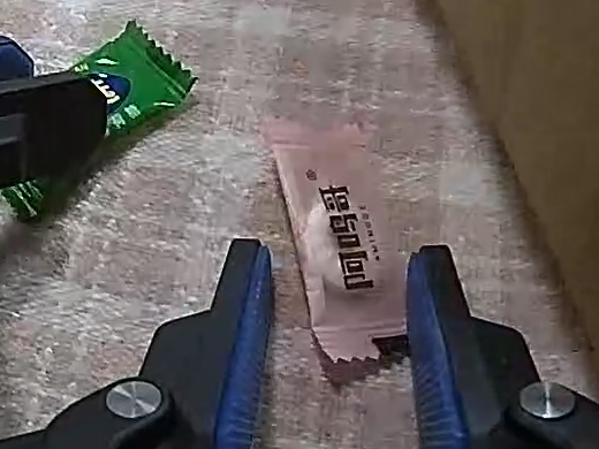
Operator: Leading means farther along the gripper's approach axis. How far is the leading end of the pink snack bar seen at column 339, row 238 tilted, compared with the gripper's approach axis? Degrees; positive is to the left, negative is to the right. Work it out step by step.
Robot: Ends: upper column 312, row 111; lower column 367, row 365
Axis, lower to upper (right, down, forward): x=-0.16, y=-0.87, z=0.46
Fingers: x=0.04, y=-0.44, z=0.90
Result: 13
